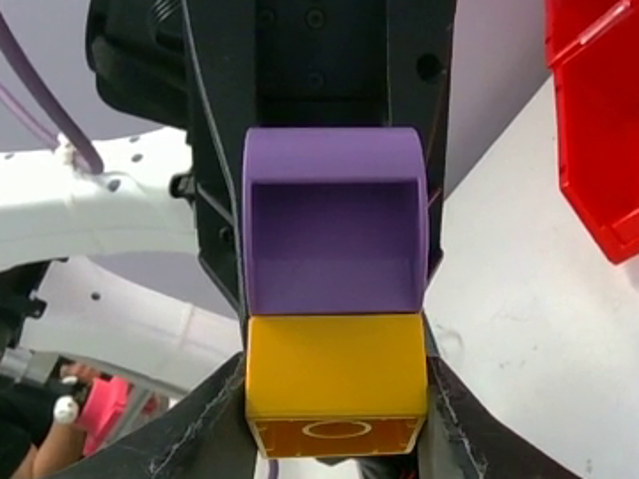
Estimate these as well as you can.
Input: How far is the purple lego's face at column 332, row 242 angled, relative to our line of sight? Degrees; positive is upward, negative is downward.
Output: -5
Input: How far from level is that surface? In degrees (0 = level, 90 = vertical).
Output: 71°.
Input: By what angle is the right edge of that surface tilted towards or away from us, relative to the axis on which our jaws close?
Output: 4° away.
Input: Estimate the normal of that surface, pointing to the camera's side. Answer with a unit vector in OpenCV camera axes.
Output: x=-0.01, y=0.08, z=-1.00
